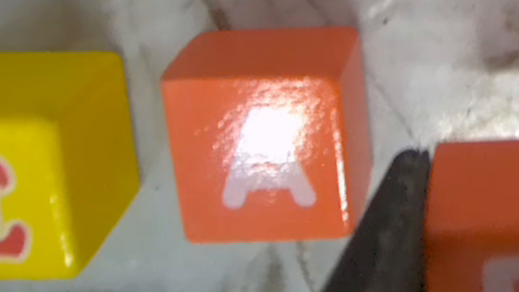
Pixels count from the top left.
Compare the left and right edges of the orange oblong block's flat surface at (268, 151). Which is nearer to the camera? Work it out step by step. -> Normal (right, down, forward): (-0.32, 0.59, -0.75)
Result: Right.
